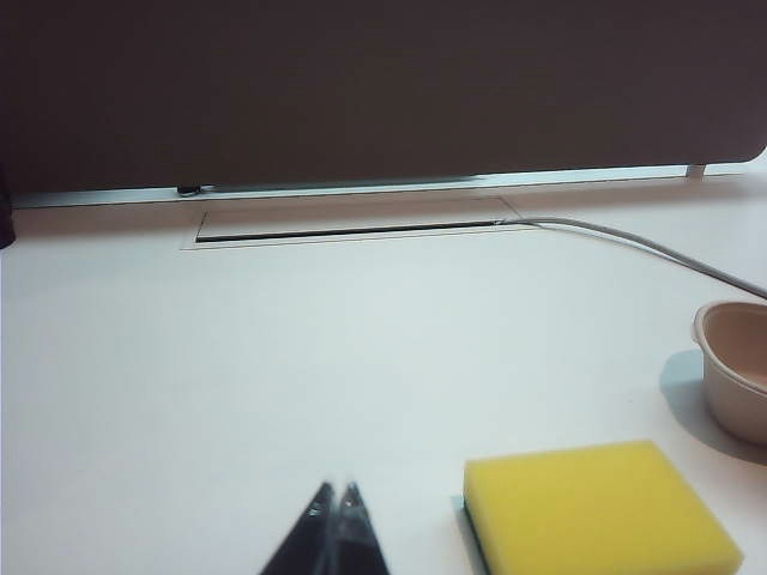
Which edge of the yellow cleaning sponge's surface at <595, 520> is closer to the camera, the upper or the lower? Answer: lower
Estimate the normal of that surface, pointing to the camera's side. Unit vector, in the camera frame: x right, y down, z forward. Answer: x=0.02, y=-0.88, z=-0.48
